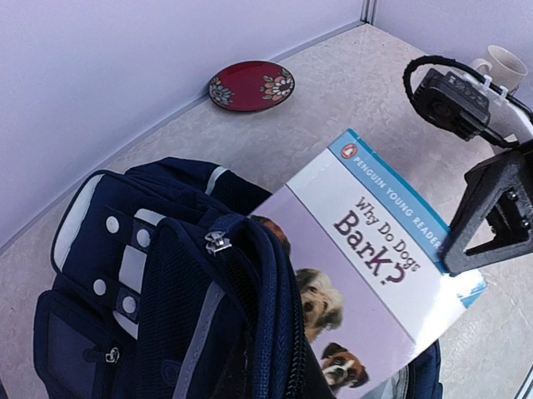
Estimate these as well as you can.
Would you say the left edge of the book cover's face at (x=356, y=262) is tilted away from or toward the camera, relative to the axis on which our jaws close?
away
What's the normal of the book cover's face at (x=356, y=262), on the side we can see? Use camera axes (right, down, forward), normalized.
(-0.37, -0.26, -0.89)
